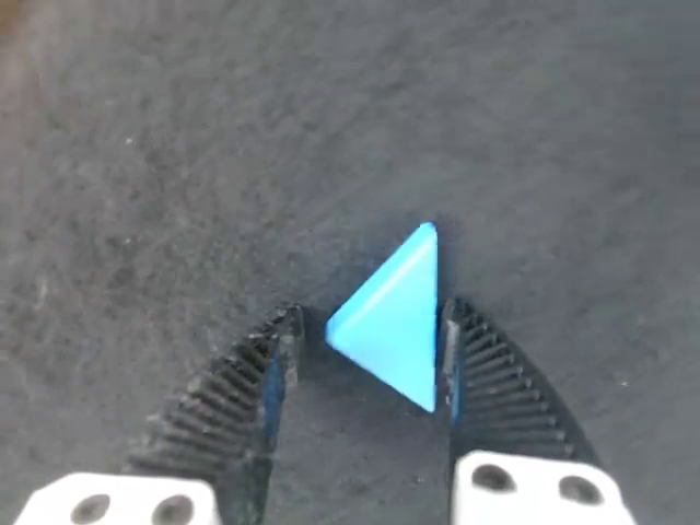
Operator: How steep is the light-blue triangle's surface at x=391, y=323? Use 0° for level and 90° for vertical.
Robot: 10 degrees
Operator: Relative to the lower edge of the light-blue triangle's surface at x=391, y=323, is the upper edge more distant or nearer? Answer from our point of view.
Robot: nearer
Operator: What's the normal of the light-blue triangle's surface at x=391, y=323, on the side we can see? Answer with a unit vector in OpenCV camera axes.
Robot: x=-0.01, y=0.28, z=-0.96
